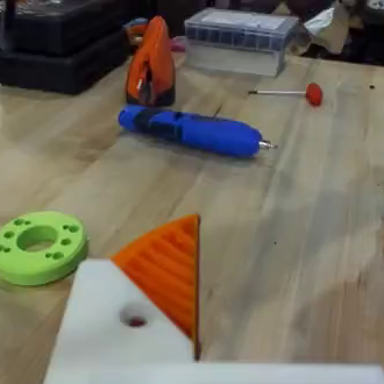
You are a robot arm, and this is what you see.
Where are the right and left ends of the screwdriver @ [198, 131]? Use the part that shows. [276, 148] and [119, 114]
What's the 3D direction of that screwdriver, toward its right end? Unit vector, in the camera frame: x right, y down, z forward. [0.90, 0.25, -0.35]
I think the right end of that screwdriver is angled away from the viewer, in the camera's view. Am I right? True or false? False
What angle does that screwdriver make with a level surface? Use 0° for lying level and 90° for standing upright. 1 deg
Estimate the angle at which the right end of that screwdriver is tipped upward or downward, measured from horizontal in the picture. Down by 12 deg
